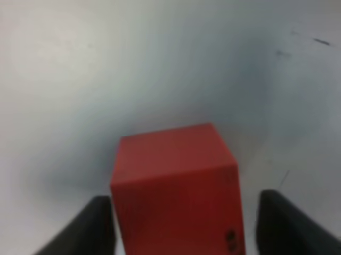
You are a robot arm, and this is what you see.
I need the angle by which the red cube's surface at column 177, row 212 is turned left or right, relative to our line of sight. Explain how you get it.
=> Normal (right, down, forward): (0.10, 0.27, -0.96)
Result: Right by 8°
